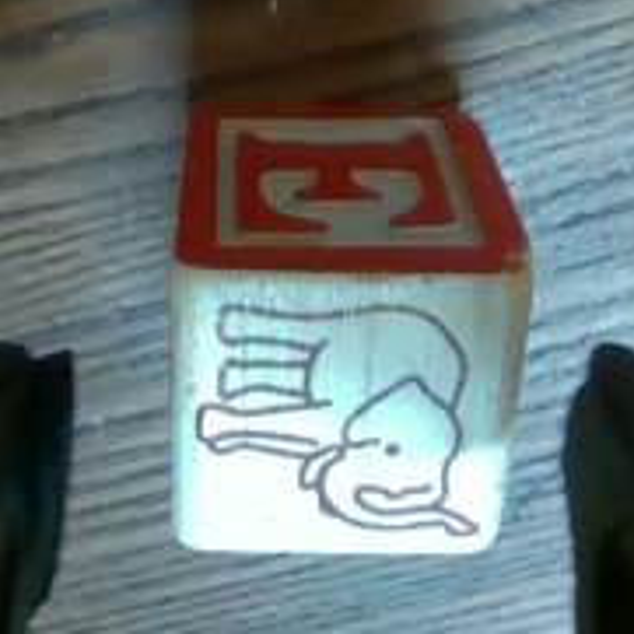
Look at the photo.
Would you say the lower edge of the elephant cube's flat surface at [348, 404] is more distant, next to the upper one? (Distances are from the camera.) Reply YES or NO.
YES
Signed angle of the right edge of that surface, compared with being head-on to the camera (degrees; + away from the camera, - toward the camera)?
2
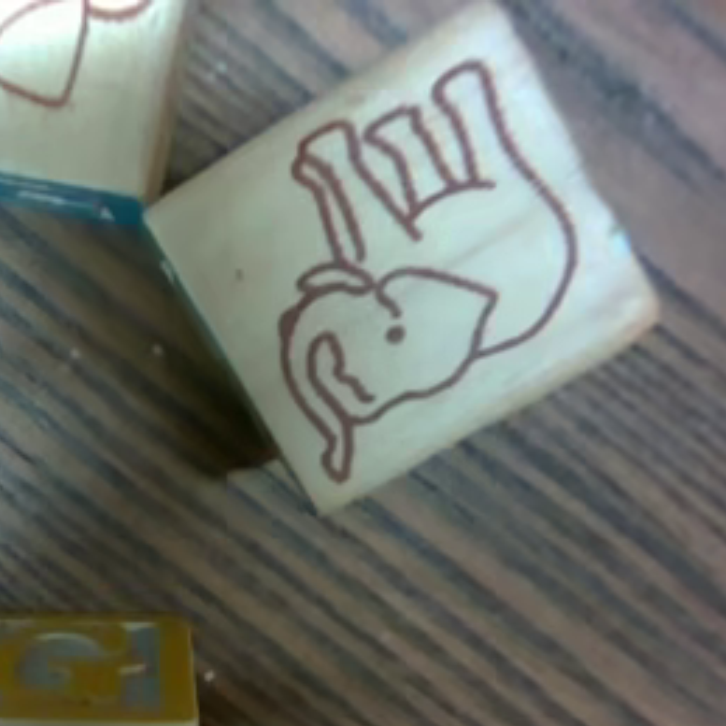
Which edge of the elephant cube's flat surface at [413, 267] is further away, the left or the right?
right
